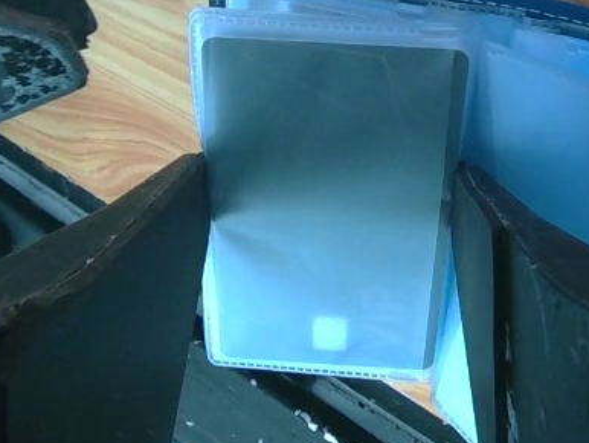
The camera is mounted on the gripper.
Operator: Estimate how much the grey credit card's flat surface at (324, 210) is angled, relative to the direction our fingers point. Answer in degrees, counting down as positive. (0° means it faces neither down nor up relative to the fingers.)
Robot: -29
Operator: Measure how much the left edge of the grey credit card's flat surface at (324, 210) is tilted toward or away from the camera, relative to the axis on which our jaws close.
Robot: away from the camera by 1 degree
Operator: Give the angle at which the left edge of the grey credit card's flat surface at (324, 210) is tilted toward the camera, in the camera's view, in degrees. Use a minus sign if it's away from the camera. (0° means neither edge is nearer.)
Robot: -5
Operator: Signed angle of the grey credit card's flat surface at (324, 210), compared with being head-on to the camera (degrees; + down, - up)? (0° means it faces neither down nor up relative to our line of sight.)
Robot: 31
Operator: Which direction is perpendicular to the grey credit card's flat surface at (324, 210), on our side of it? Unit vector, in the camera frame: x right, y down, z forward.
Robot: x=-0.11, y=0.53, z=-0.84
